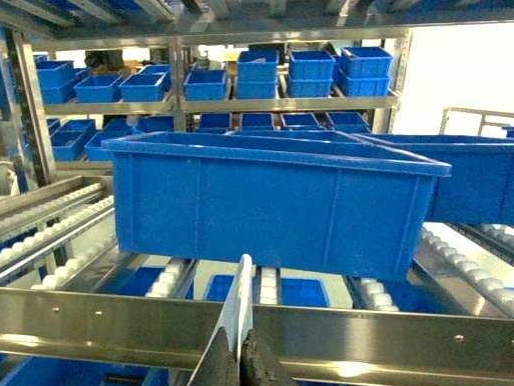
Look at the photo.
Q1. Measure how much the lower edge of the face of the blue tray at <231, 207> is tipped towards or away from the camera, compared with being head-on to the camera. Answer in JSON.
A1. {"direction": "away", "degrees": 17}

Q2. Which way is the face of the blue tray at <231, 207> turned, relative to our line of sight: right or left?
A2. left

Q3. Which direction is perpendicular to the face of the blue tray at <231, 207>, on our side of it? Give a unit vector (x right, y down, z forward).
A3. [-0.09, 0.25, -0.96]

